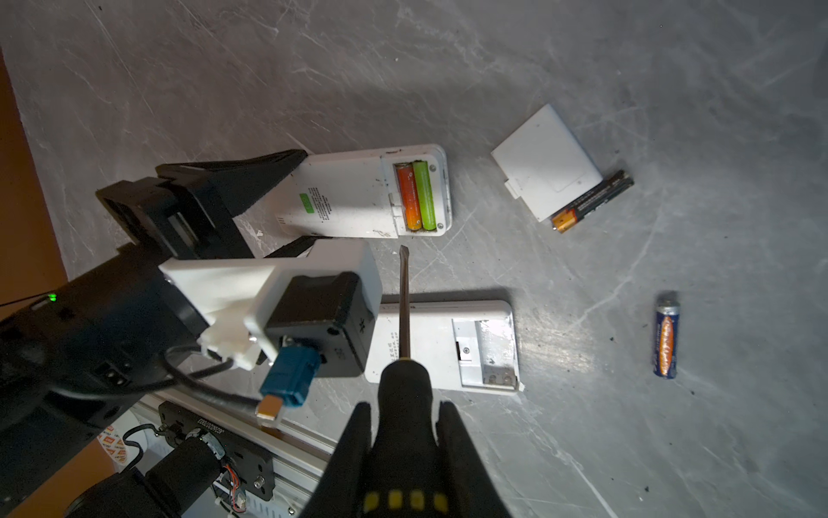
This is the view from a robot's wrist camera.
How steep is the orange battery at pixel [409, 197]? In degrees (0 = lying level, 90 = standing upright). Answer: 15 degrees.
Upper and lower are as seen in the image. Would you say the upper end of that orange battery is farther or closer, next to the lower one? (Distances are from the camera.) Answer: Closer.
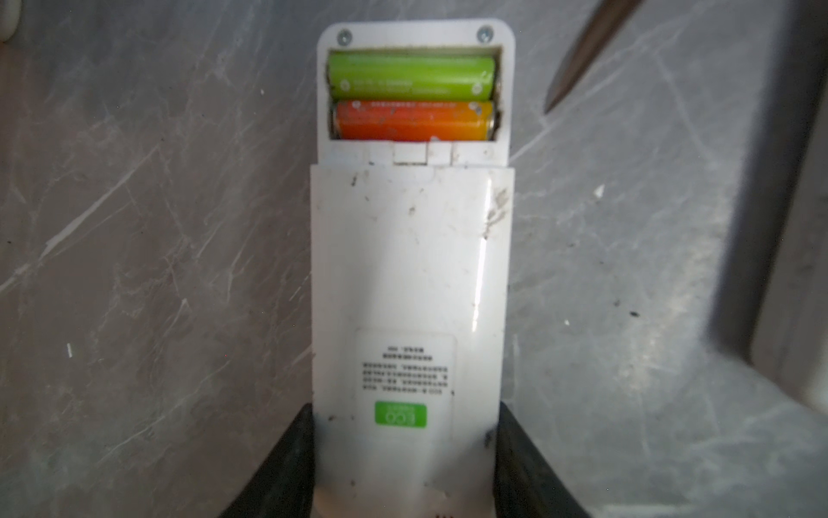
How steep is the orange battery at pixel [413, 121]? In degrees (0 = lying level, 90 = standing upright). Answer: 15 degrees.
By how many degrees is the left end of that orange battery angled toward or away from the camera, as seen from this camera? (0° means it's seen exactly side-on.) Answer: Away by 3 degrees.
